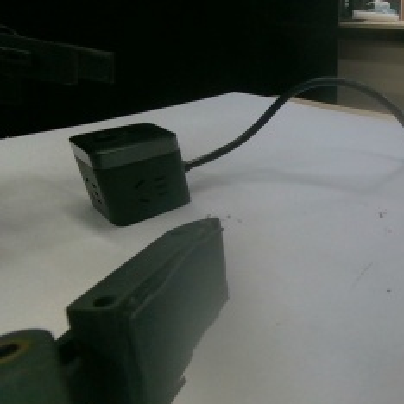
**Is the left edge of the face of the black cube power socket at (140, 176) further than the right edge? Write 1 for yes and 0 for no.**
0

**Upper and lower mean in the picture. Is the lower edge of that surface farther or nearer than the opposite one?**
farther

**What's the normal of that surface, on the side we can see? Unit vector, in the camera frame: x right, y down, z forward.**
(0.37, 0.31, -0.88)

